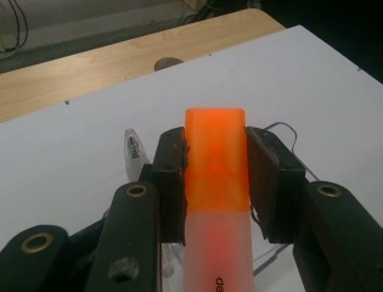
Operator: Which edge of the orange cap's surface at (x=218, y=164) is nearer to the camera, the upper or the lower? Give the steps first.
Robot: Normal (right, down, forward): [0.03, -0.34, -0.94]
Result: the lower edge
